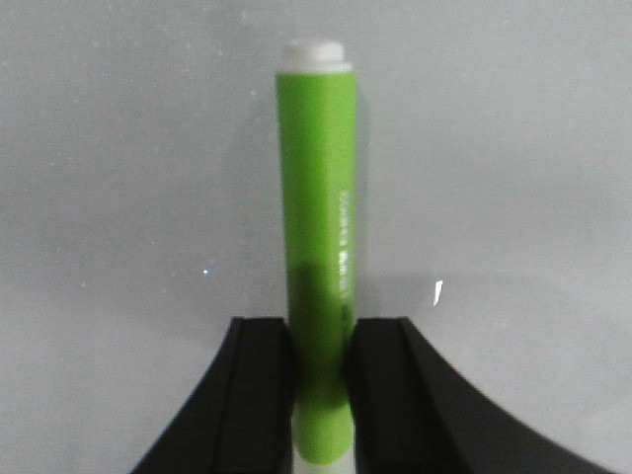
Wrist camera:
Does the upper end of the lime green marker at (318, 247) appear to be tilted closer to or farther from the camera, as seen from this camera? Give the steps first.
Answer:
Ends: upper (315, 39); lower (321, 464)
Axis, lower to upper (right, down, forward): x=-0.01, y=-0.91, z=-0.42
Result: closer to the camera
